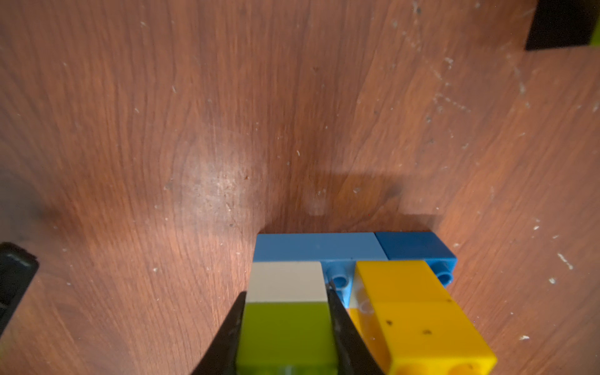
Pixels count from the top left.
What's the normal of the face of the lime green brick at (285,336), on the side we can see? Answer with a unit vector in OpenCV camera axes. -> [0.01, -0.86, -0.50]
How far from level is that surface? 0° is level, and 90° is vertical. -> 85°.
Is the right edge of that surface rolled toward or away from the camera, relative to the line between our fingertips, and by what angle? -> 0°.
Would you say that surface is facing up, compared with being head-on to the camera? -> Yes.
